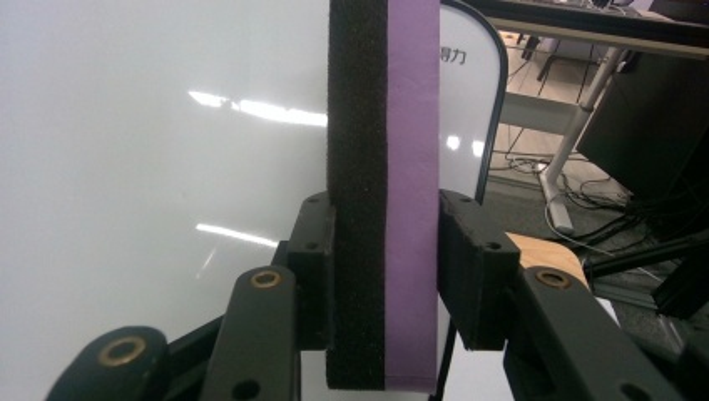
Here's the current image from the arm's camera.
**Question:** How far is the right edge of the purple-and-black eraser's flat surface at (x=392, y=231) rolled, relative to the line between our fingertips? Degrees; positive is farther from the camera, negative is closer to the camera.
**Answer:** -3

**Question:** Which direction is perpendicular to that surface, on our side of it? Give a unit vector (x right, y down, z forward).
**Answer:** x=-0.04, y=0.06, z=-1.00

